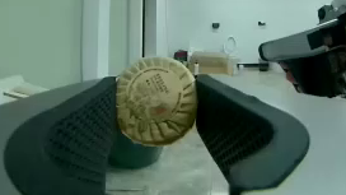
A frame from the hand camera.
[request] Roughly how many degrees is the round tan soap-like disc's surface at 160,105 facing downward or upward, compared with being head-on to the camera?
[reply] 0°
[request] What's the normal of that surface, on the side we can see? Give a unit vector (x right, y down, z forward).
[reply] (0.03, -0.04, -1.00)
